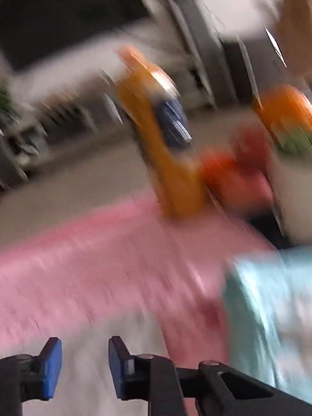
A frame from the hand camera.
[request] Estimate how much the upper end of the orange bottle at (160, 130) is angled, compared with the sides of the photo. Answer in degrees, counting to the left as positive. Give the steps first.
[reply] Ends: upper (128, 46); lower (186, 217)
Result: 19
